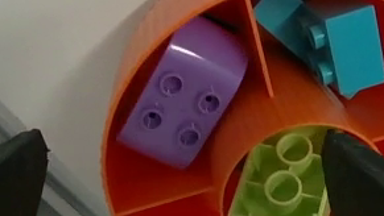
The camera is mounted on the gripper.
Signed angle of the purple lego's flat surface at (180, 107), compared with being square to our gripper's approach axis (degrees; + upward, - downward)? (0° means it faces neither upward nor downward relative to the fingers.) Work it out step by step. Normal (right, down, forward): x=0.03, y=0.40, z=-0.91
Fingers: x=0.01, y=-0.80, z=0.61
Result: 29
